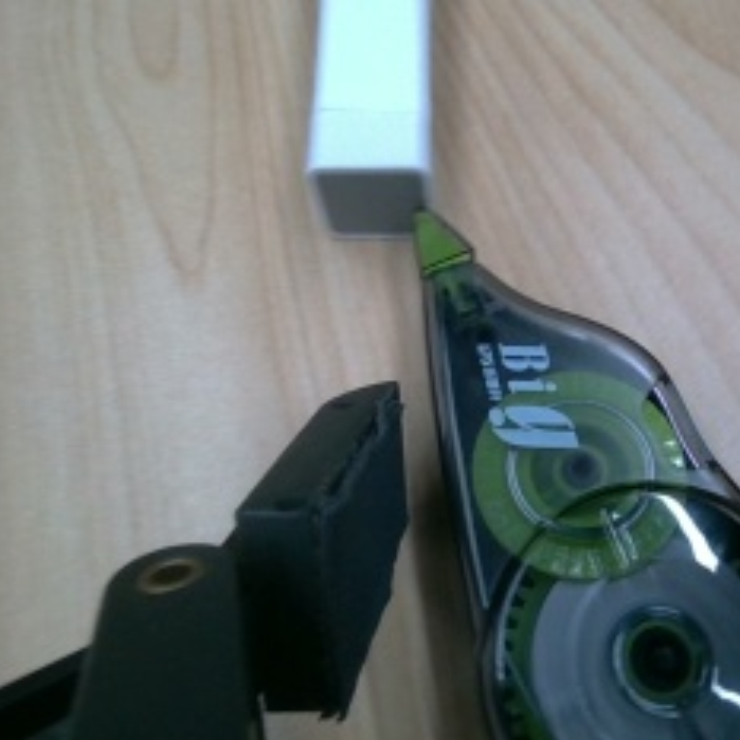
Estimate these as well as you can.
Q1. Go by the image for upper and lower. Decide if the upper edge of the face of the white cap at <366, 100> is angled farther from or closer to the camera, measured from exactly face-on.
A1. Farther from the camera.

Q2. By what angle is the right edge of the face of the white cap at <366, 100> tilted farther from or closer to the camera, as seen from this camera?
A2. Closer to the camera by 8 degrees.

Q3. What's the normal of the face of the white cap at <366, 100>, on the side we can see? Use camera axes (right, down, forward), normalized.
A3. [-0.12, -0.40, -0.91]

